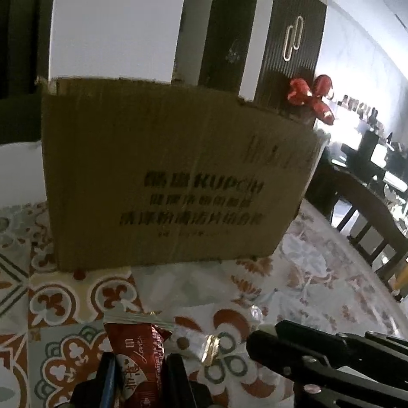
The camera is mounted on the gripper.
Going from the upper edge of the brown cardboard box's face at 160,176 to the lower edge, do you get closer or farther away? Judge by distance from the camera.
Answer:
farther away
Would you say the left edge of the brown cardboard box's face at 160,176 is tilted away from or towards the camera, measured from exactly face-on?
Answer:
towards
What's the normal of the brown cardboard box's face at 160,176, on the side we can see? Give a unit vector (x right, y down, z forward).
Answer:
x=0.38, y=0.55, z=-0.75
